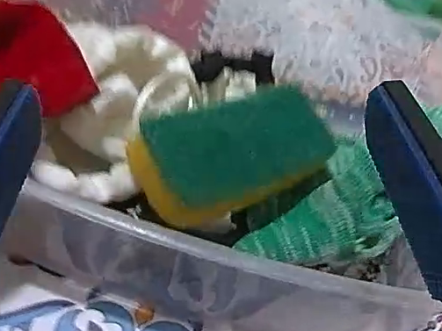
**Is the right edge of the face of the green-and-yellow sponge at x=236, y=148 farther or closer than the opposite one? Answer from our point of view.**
Farther

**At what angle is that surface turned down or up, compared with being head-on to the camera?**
28 deg up

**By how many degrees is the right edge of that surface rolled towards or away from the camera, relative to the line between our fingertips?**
12 deg away

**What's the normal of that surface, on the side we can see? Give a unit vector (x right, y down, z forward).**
[0.24, -0.42, -0.87]

